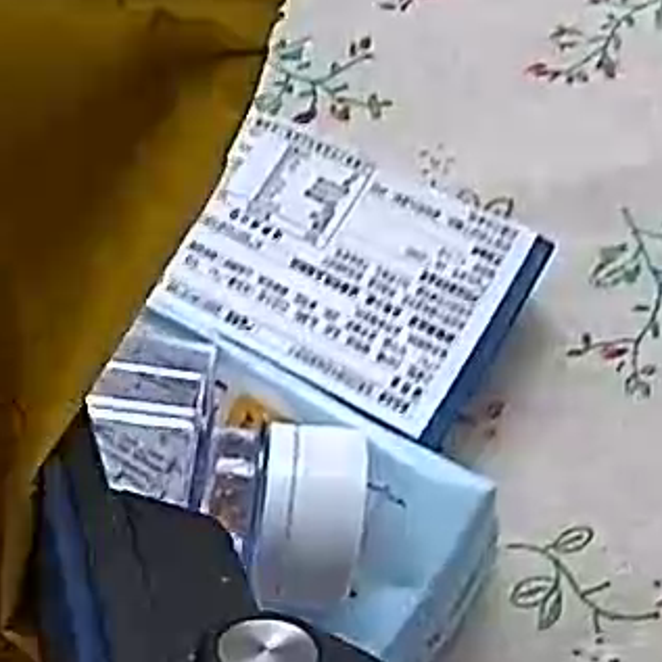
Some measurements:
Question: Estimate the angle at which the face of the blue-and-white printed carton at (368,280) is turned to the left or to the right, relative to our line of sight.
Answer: 5 deg left

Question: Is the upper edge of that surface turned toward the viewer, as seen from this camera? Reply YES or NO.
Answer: NO

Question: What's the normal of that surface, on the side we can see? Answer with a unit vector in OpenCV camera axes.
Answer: (-0.10, -0.45, -0.89)

